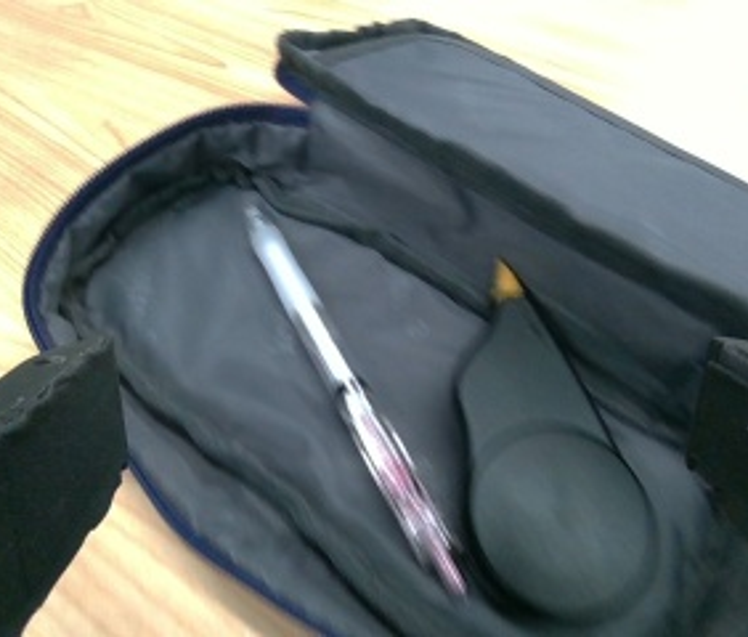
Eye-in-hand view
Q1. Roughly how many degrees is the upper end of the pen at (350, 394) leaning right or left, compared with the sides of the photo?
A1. 29° left

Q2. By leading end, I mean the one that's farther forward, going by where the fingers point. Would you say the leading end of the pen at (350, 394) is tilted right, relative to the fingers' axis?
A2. No

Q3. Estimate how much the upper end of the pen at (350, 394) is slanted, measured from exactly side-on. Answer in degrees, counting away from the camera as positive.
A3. 25

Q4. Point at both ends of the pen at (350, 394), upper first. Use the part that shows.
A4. (249, 207) and (460, 594)

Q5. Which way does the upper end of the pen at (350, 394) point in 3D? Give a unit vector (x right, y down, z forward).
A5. (-0.47, -0.76, 0.46)

